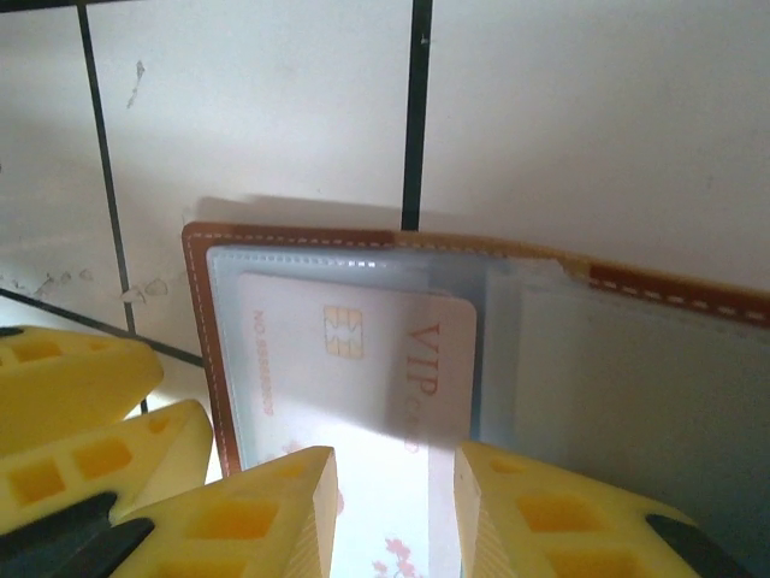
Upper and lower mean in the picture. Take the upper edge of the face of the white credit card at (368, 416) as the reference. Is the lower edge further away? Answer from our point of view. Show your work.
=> Normal (right, down, forward): (-0.43, 0.30, -0.85)
Result: yes
